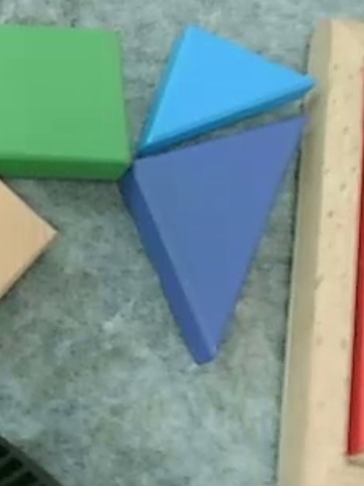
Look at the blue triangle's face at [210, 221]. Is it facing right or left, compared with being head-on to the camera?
Right

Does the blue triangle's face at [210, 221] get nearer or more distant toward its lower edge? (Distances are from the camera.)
Nearer

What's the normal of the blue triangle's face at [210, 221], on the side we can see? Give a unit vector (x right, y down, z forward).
x=0.42, y=-0.38, z=-0.82

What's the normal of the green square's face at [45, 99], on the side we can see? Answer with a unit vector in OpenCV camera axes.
x=0.41, y=-0.38, z=-0.83

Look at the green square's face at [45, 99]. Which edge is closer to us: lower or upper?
The lower edge

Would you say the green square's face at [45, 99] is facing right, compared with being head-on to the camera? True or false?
True

